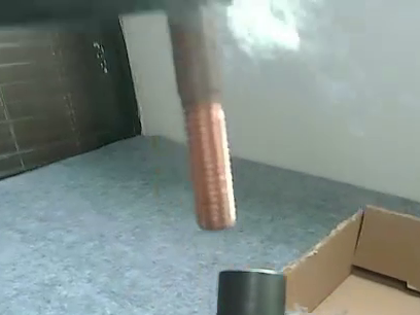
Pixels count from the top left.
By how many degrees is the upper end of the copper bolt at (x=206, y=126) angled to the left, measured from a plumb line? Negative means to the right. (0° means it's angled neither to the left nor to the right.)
0

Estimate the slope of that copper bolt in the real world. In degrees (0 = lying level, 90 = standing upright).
72°

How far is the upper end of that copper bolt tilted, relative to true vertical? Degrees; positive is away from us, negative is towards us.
18

